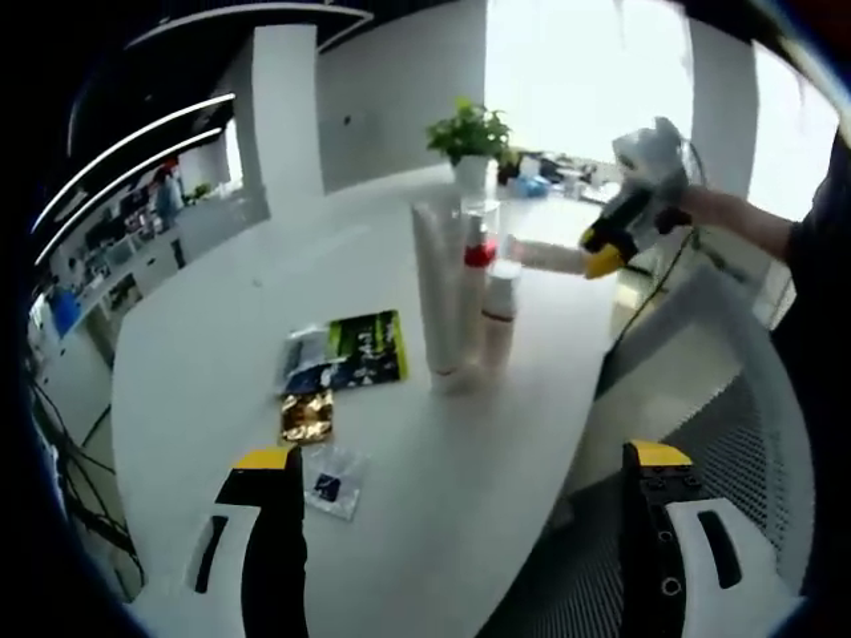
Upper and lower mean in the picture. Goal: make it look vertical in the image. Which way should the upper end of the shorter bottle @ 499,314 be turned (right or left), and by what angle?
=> turn it left by 5 degrees
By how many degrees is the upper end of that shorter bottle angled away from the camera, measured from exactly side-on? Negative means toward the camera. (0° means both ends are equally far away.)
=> -34
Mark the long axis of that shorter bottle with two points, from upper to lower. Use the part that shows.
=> 504,259 and 493,369
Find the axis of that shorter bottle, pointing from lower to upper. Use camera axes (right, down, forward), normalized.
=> x=-0.06, y=-0.83, z=-0.55
